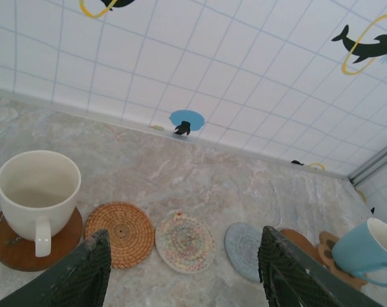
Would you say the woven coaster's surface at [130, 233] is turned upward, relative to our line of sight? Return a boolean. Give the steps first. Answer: Normal (right, down, forward): [0.42, -0.67, -0.61]
Result: True
